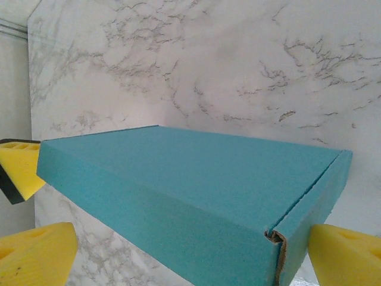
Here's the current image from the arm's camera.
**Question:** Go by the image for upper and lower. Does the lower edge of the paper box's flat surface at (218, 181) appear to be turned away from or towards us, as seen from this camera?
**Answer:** towards

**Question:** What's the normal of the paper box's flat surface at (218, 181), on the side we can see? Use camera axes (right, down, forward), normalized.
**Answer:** x=0.01, y=-0.97, z=-0.23

